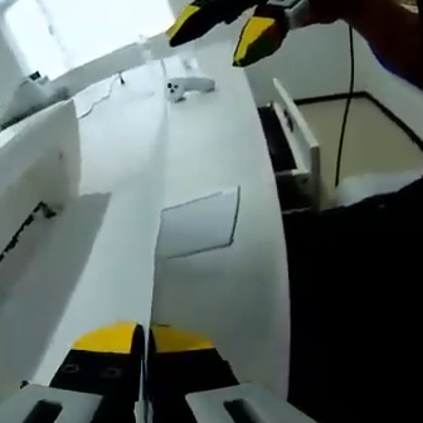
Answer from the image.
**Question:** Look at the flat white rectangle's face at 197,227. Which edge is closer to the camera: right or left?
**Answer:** right

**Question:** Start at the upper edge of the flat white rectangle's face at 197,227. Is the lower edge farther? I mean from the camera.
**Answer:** no

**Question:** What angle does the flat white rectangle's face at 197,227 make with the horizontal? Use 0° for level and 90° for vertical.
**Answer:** 11°

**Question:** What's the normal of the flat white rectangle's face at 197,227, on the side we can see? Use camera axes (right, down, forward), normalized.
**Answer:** x=-0.40, y=-0.73, z=-0.56

